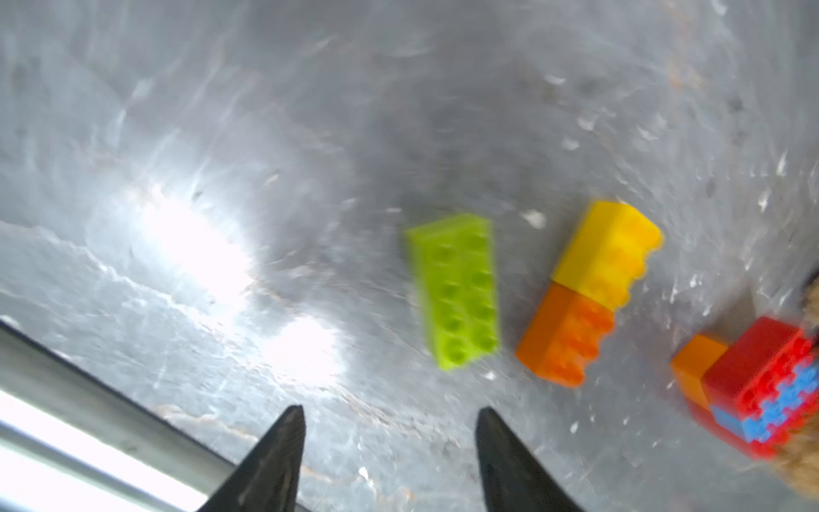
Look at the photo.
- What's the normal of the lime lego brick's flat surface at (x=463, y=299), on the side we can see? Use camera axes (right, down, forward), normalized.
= (0.28, 0.27, -0.92)
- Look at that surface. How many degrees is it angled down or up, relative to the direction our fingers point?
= 10 deg up
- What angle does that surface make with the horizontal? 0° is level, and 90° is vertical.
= 3 deg
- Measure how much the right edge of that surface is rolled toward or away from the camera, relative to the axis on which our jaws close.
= 14 deg away
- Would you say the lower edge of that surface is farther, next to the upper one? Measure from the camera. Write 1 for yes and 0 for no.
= 1
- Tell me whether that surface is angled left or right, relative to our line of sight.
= right
